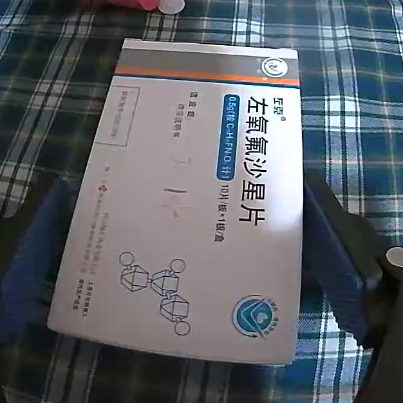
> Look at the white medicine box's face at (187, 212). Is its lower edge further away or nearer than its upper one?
nearer
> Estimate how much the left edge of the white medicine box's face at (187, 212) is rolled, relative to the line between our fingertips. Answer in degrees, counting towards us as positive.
-5
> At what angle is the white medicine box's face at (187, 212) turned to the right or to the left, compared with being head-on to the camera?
4° to the left
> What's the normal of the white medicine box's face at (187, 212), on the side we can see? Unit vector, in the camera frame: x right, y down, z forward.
x=-0.04, y=-0.39, z=-0.92
